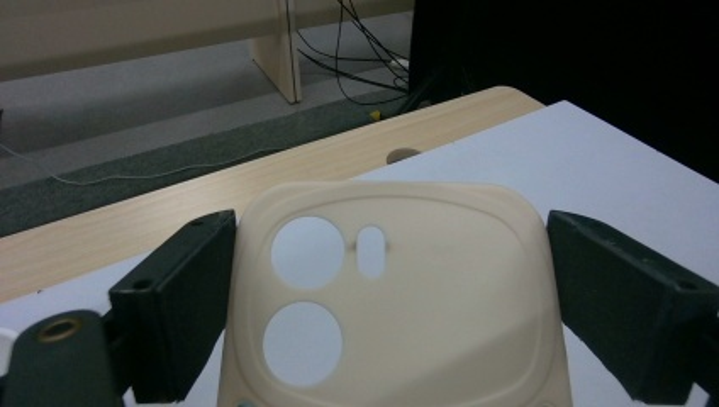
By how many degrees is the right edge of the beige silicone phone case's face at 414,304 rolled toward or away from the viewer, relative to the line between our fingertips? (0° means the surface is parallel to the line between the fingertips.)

2 degrees toward the viewer

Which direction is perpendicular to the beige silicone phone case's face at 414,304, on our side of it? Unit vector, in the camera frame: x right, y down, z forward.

[-0.03, -0.22, -0.97]

